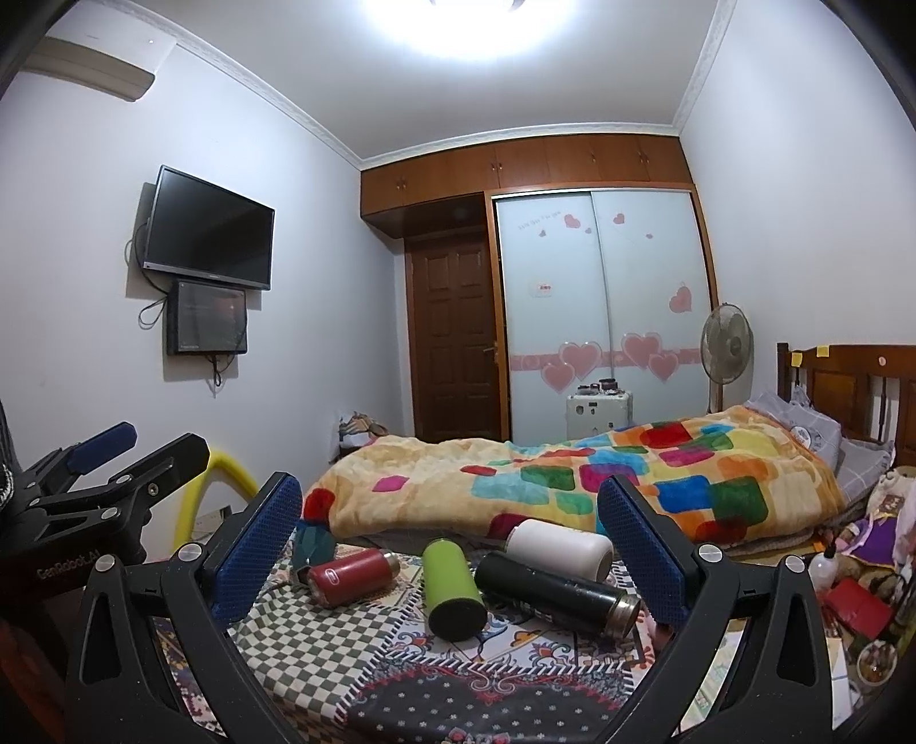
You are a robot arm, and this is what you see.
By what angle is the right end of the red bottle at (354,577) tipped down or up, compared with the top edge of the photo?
21° up

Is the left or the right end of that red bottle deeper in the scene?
the right end

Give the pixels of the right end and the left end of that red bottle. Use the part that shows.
(398,559) and (310,592)

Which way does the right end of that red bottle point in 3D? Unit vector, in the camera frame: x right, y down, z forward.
[0.69, -0.04, 0.72]

